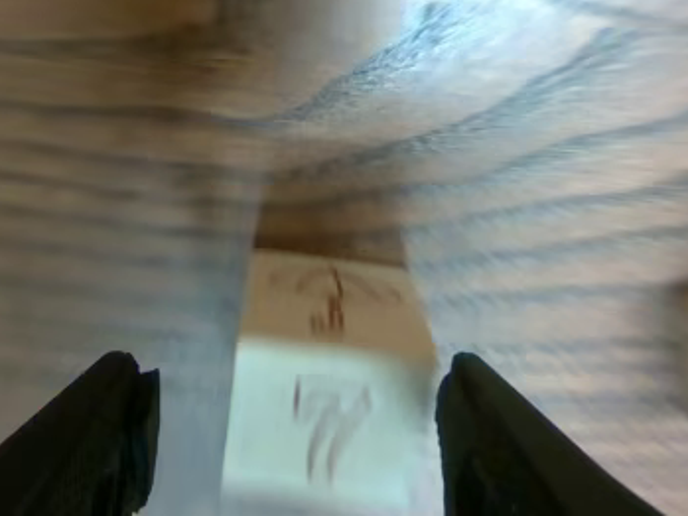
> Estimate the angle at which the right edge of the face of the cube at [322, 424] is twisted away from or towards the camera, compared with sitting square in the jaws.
towards the camera by 1°
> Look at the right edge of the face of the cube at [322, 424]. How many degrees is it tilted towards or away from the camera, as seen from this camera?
away from the camera by 3°
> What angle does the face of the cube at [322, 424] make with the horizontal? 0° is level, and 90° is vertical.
14°
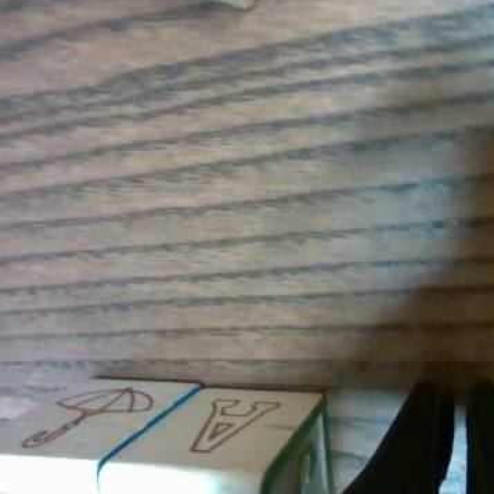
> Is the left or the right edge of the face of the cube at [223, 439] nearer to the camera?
the right edge
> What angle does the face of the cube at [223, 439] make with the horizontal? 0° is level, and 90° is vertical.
89°
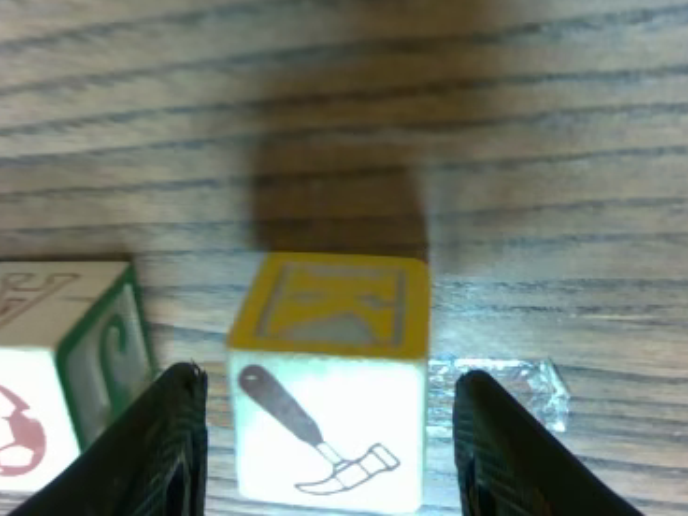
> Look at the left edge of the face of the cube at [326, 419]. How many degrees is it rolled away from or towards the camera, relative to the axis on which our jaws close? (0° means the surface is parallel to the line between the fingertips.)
away from the camera by 6°
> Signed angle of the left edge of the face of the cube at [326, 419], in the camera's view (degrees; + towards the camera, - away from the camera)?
-11
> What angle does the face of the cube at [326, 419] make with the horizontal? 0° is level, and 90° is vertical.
5°
